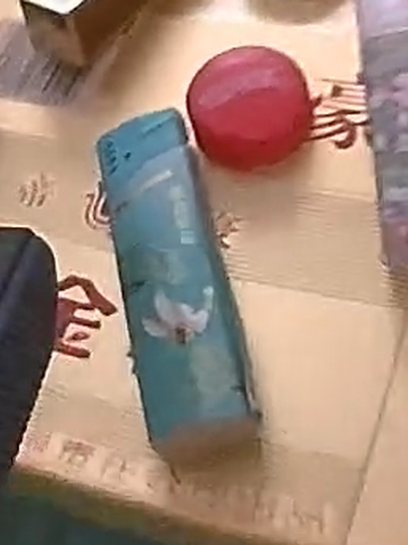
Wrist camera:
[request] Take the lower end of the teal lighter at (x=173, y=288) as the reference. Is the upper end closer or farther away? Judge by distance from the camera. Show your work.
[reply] Ends: upper (x=134, y=116); lower (x=215, y=458)
Axis, lower to upper (right, down, forward): [-0.21, -0.82, 0.53]
Result: Farther away.
